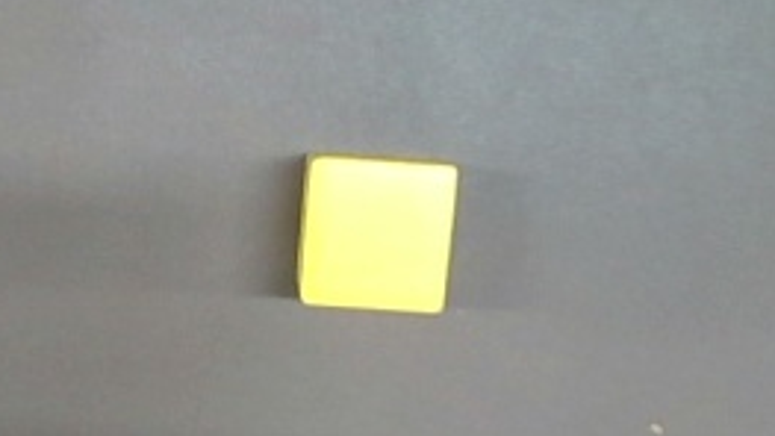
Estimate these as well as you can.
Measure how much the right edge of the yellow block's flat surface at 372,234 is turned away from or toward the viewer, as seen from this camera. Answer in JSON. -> {"direction": "away", "degrees": 2}
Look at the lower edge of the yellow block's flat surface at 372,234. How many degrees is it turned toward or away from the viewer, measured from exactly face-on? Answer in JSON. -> {"direction": "away", "degrees": 7}
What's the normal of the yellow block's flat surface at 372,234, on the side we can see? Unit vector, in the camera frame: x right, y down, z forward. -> x=0.05, y=0.12, z=-0.99
